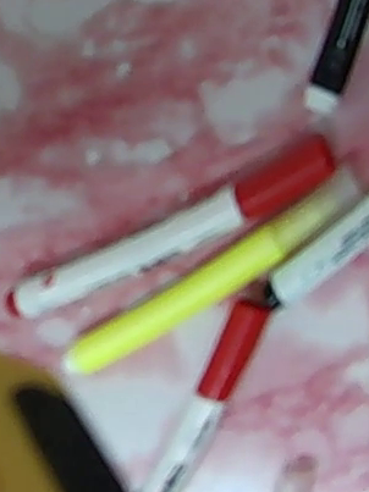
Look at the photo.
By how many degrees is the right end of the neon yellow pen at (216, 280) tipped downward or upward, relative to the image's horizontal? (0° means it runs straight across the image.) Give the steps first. Ends: right (354, 180); left (65, 365)
Result: 33° up
